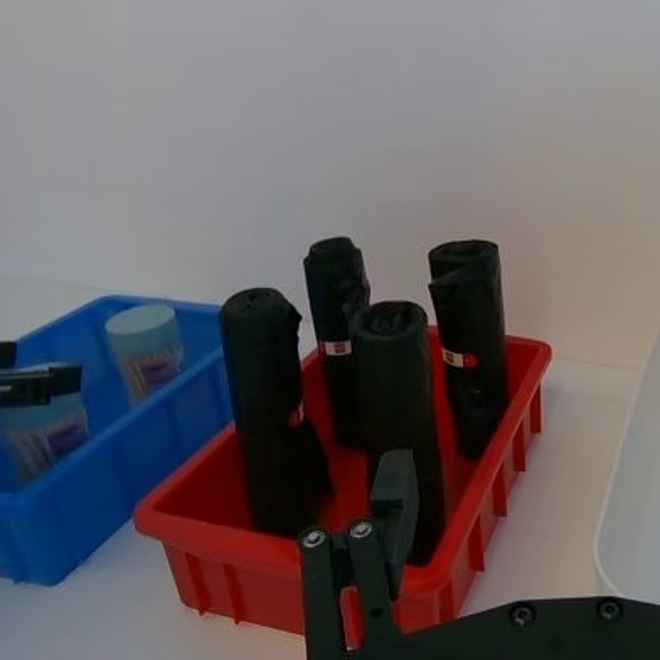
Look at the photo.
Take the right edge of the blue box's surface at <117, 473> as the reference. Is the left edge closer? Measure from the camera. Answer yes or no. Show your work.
Normal (right, down, forward): [0.87, 0.20, -0.45]
Result: Yes

